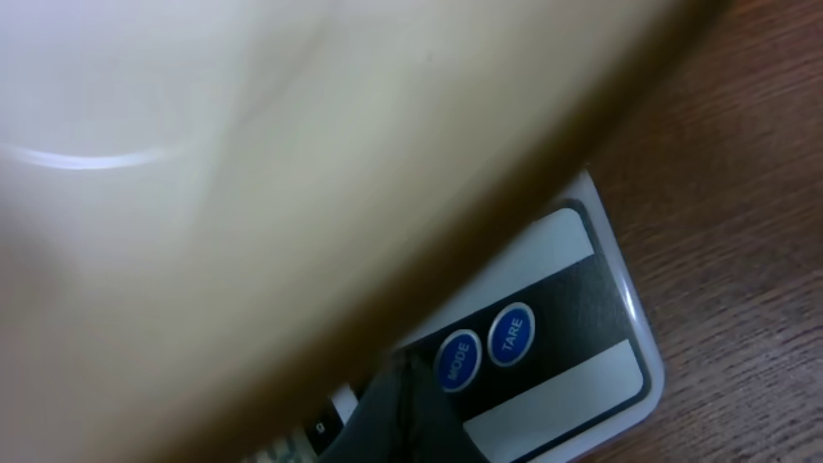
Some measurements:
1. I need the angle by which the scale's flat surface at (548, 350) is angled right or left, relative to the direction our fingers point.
7° right
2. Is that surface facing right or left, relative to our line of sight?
right
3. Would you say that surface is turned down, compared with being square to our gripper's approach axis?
no
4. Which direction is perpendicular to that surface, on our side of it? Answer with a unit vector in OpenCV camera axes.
(0.10, 0.02, -0.99)
